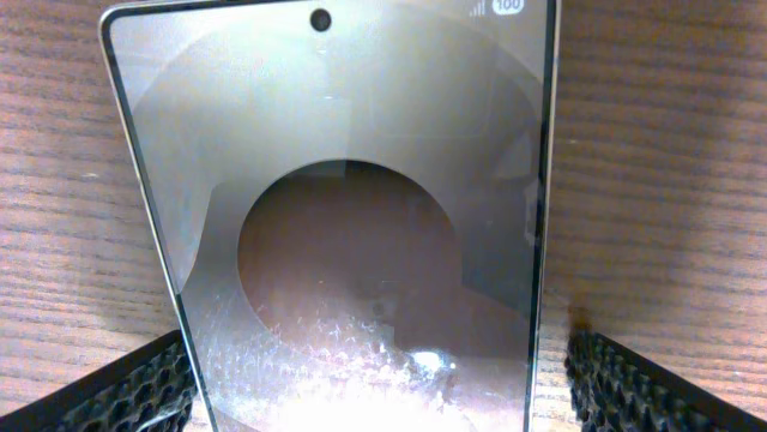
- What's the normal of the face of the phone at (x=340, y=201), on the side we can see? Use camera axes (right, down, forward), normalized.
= [0.00, 0.31, -0.95]
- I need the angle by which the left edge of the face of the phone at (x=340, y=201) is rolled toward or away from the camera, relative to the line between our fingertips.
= 1° toward the camera
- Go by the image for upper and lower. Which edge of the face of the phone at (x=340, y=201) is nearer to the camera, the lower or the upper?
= the upper edge
